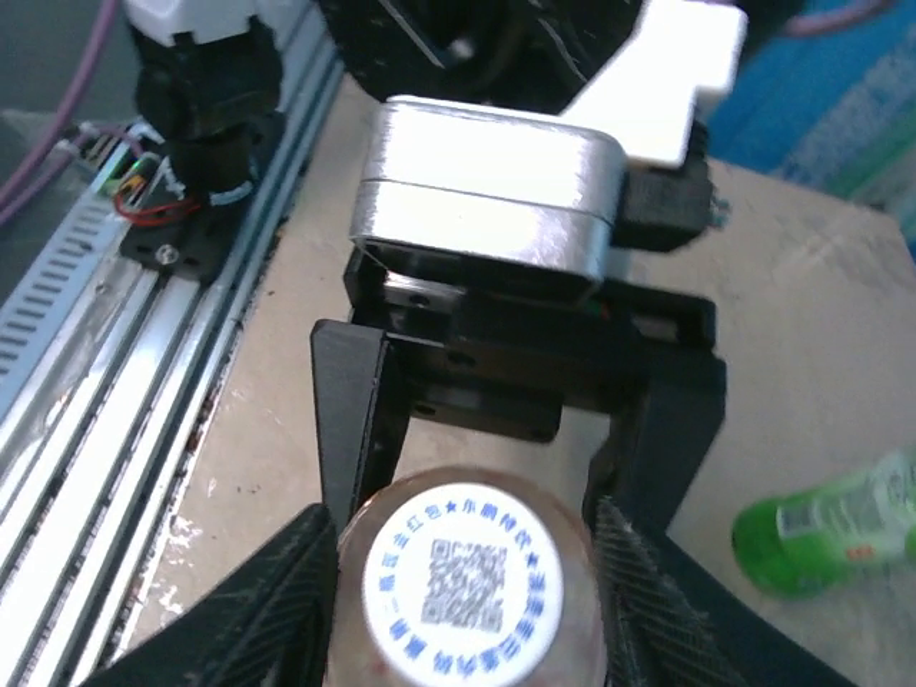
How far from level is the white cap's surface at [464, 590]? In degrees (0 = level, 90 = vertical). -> 17°
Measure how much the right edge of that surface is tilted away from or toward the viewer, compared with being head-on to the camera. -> toward the viewer by 1°
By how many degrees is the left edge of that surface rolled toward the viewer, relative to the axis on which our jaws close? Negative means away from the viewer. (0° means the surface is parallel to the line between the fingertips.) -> 0
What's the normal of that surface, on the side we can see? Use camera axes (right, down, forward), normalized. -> (-0.03, -0.43, -0.90)
